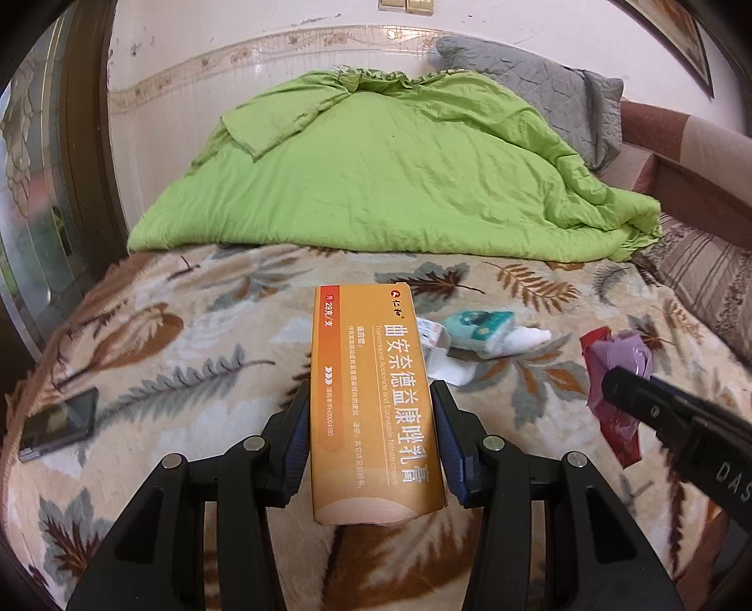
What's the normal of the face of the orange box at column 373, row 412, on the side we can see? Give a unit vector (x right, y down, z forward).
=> x=0.11, y=-0.64, z=-0.76
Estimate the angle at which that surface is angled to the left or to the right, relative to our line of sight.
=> 6° right
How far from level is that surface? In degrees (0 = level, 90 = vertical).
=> 17°
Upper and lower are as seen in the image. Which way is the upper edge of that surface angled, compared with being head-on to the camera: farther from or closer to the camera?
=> farther
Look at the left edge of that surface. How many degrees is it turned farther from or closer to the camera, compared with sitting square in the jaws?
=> 5° closer
